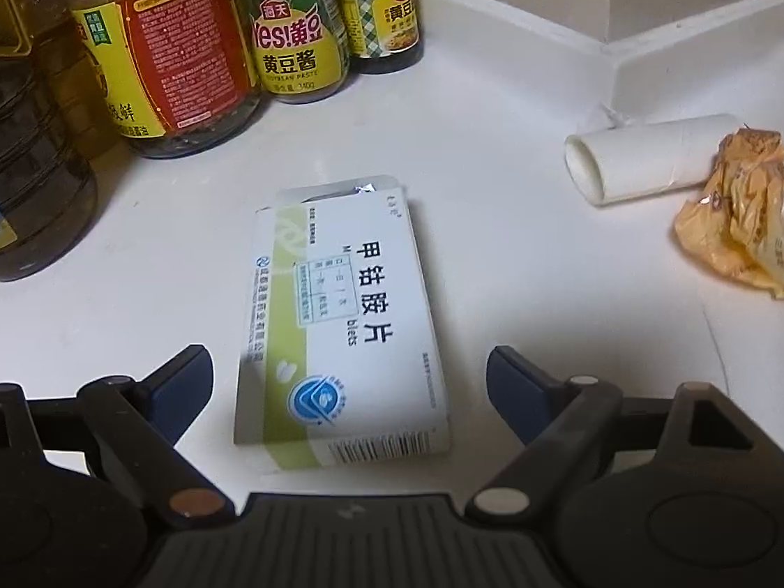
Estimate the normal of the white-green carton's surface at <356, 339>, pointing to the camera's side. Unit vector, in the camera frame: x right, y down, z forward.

(-0.06, -0.67, -0.74)

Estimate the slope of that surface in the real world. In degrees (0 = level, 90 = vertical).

3°

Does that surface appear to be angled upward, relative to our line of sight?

Yes

